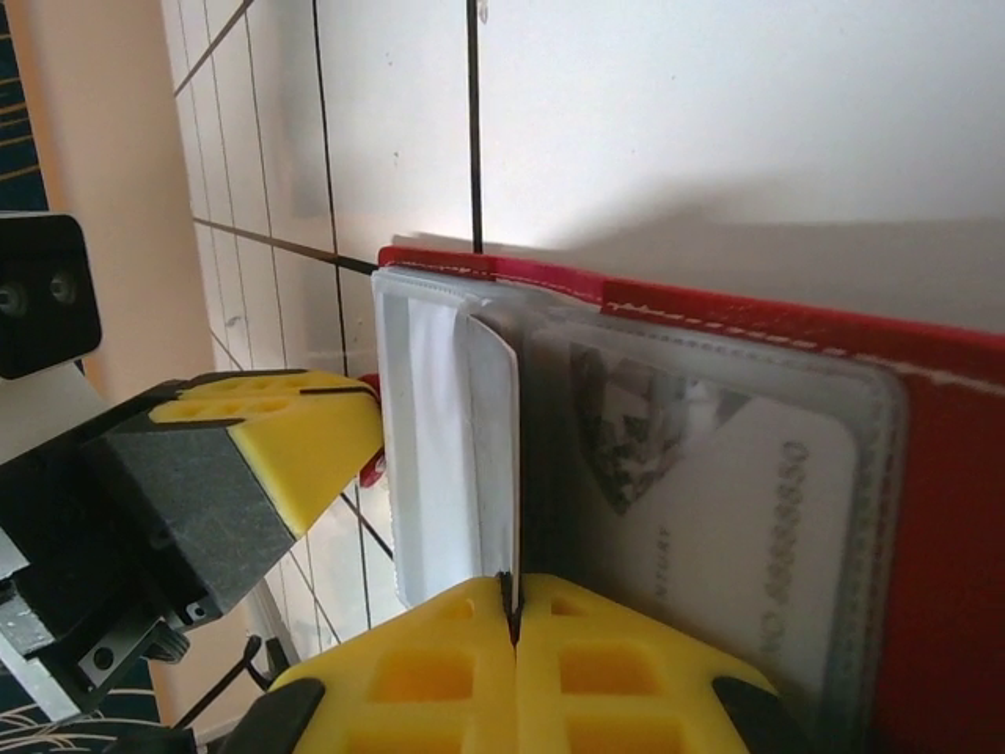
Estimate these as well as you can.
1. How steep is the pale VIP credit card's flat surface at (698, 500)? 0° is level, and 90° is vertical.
2°.
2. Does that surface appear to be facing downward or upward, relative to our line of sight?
Downward.
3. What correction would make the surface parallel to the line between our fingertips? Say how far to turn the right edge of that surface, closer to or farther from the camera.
Turn it 56° farther from the camera.
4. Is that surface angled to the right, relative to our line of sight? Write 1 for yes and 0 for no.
0
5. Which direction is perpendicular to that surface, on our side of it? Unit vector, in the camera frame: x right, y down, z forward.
(-0.84, 0.19, -0.52)
